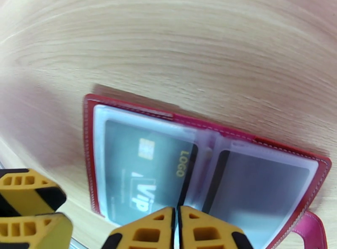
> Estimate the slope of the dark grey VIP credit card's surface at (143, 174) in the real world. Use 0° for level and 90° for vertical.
0°
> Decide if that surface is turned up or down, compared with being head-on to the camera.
Down
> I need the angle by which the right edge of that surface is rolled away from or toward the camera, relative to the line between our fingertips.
Toward the camera by 16°
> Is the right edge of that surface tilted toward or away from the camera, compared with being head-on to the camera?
Toward the camera
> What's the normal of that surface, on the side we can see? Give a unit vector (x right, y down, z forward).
x=-0.31, y=0.25, z=-0.92
